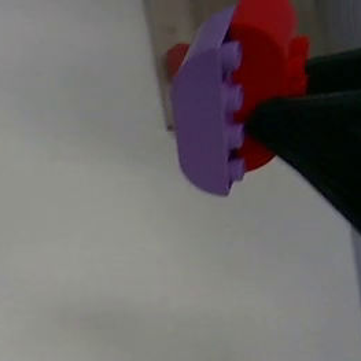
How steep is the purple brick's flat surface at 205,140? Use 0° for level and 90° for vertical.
78°
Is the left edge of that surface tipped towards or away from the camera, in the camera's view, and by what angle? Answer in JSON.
{"direction": "away", "degrees": 4}
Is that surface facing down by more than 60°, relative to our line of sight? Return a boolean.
false
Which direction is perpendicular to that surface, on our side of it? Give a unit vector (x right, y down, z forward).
x=-0.09, y=0.63, z=-0.77
